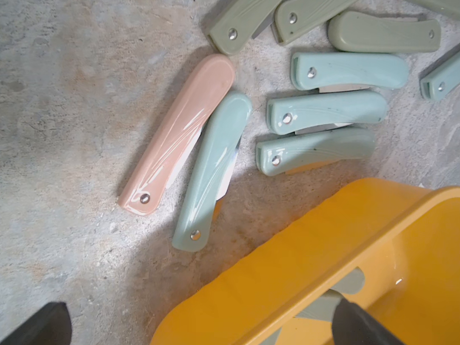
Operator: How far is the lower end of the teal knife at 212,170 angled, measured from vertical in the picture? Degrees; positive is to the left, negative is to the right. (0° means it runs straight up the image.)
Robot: 18
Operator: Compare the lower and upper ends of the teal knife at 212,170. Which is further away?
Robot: The lower end
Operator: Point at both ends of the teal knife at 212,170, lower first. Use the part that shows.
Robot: 185,252 and 238,92
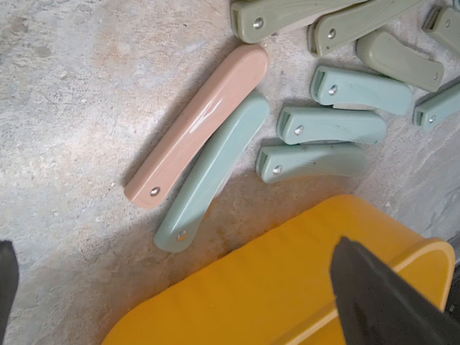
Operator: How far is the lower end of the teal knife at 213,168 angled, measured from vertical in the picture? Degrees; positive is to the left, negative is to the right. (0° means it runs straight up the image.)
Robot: 32
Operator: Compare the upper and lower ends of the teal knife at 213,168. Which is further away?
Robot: The lower end
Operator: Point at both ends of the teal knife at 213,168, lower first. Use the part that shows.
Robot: 162,250 and 259,93
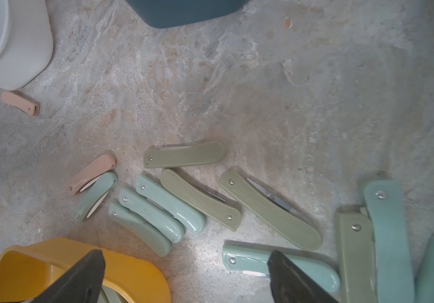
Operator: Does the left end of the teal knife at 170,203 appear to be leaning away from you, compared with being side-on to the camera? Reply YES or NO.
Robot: YES
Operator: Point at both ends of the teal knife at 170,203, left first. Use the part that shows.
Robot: 137,179 and 204,228
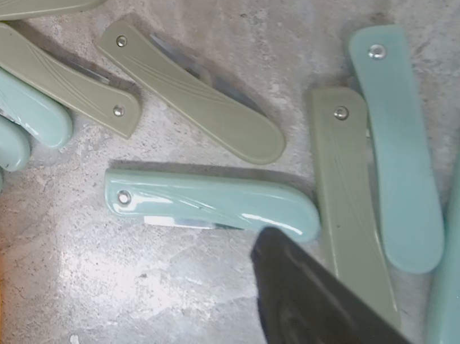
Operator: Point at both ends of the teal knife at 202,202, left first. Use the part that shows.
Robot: 104,193 and 318,212
